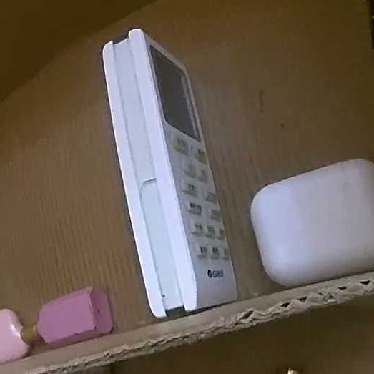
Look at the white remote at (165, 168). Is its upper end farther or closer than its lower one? Farther.
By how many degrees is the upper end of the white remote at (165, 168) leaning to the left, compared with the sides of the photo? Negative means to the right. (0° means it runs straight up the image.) 12
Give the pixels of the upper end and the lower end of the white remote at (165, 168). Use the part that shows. (137, 28) and (198, 311)
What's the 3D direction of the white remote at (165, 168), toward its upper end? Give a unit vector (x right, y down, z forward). [-0.22, -0.93, 0.29]
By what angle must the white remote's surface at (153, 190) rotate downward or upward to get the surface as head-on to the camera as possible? Turn it 11° downward.
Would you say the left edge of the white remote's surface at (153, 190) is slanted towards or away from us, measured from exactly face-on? Away from us.
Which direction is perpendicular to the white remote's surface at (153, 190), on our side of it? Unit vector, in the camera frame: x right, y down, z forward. [-0.44, -0.17, -0.88]
